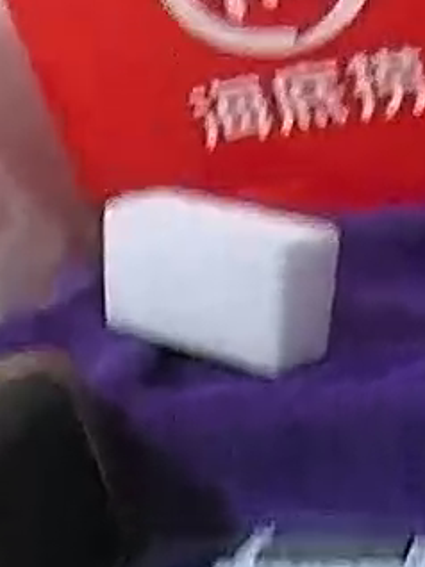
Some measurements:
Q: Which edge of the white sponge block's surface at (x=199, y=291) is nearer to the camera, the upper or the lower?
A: upper
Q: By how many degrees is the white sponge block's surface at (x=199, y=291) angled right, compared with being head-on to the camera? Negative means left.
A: -41
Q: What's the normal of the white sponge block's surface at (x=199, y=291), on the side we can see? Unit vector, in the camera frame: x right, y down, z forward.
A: x=-0.63, y=0.22, z=-0.75
